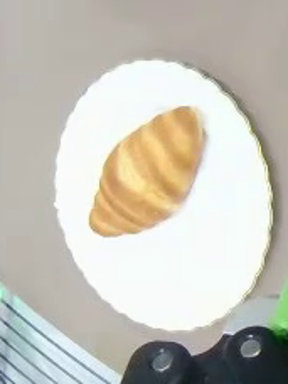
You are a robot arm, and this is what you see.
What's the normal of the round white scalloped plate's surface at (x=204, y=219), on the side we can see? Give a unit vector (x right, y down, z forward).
(-0.57, 0.07, -0.82)

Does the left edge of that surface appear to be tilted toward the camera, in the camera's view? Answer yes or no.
No

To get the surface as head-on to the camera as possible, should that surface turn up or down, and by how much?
Turn it 8 degrees up

